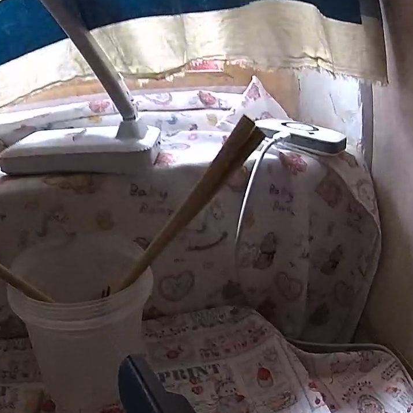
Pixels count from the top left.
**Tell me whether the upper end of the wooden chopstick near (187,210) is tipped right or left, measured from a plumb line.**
Right

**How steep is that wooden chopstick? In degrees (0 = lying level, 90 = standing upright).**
52 degrees

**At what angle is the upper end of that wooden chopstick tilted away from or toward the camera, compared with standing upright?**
8 degrees toward the camera

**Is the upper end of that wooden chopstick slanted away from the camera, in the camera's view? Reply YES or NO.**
NO

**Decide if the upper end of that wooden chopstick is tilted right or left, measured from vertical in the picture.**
Right

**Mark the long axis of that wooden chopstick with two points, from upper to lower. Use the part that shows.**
(255,123) and (113,295)

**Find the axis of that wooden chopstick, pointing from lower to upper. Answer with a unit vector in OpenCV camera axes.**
(0.63, -0.71, -0.33)

